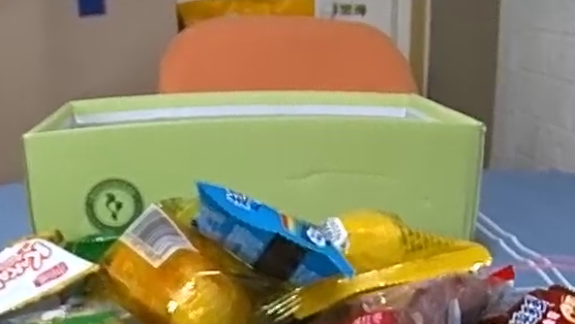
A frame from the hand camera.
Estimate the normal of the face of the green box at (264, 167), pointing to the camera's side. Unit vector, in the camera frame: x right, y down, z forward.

x=0.12, y=0.20, z=-0.97

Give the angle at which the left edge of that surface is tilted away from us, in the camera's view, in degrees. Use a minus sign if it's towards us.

-5

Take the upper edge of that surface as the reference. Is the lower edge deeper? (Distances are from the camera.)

Yes

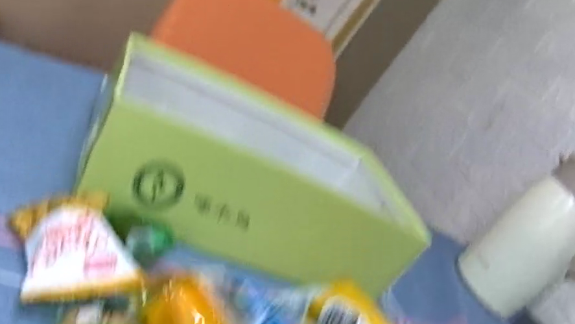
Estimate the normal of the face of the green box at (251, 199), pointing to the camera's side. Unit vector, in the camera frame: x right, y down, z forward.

x=0.22, y=0.49, z=-0.84

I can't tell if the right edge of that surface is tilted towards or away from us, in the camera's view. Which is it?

Away

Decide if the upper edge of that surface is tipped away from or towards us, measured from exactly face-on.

Towards

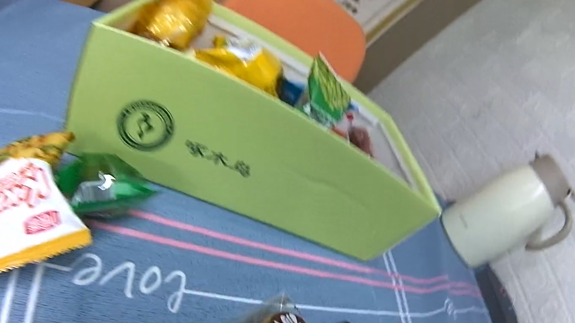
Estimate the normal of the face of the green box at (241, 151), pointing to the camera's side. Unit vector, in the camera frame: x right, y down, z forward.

x=0.07, y=0.63, z=-0.78

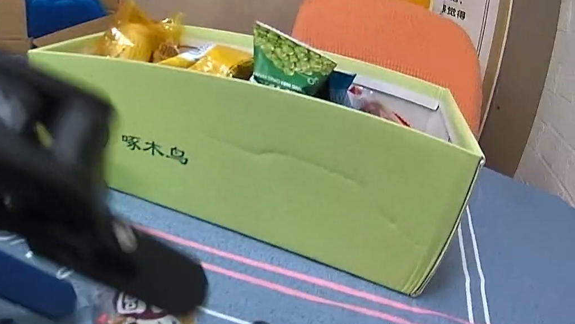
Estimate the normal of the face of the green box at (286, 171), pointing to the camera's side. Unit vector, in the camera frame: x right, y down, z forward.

x=-0.26, y=0.37, z=-0.89

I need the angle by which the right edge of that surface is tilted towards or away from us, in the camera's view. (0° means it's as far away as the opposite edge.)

17 degrees towards

